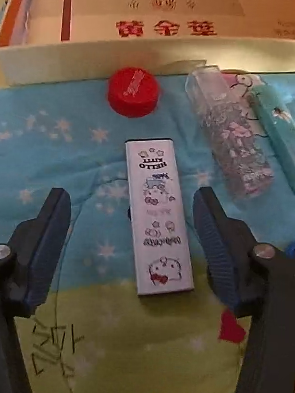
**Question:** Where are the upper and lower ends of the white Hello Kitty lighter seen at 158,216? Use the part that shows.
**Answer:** 151,138 and 164,293

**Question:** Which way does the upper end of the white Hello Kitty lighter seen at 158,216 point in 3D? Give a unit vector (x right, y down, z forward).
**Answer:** [-0.07, -0.94, 0.32]

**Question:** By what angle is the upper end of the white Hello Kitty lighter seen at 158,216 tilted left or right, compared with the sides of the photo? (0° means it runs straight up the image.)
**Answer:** 5° left.

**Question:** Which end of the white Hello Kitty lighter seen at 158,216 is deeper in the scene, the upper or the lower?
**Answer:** Upper.

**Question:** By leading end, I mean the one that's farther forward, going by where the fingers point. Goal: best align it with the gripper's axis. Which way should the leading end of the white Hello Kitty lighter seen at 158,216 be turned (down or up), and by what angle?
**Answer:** Turn it 41° down.

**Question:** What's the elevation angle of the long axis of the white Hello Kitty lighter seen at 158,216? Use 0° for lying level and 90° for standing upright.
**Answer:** 1°.

